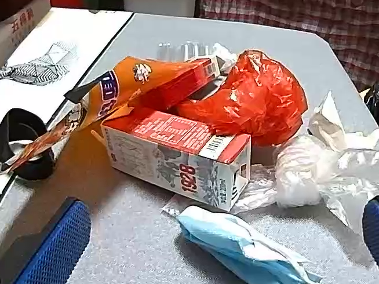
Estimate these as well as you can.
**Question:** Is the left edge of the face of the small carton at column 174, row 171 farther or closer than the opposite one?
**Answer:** Farther

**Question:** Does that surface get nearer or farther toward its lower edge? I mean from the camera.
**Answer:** Farther

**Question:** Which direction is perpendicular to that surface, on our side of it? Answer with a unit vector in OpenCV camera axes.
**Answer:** (-0.52, 0.53, -0.67)

